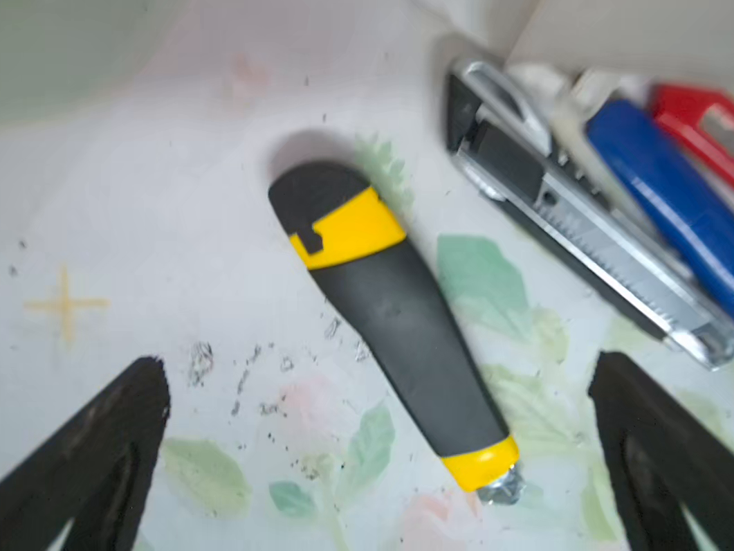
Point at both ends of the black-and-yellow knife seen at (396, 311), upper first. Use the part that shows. (302, 160) and (515, 502)
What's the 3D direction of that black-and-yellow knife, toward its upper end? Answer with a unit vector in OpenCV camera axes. x=-0.54, y=-0.78, z=-0.32
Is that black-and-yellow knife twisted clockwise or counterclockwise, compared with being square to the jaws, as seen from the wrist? counterclockwise
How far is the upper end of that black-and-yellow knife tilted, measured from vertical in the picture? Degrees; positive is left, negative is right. 32
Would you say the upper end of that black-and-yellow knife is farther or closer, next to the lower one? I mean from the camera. closer
